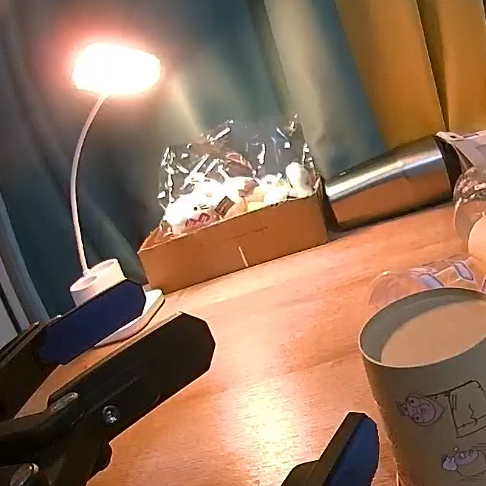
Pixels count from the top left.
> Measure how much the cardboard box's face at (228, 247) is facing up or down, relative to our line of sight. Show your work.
Normal (right, down, forward): x=-0.17, y=0.36, z=-0.92
Result: Down by 22 degrees.
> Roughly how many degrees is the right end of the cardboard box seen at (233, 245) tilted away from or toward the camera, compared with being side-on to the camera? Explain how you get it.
Ends: right (325, 216); left (144, 277)
Axis, left to right (right, down, forward): x=0.92, y=-0.27, z=-0.28
Result: Toward by 18 degrees.
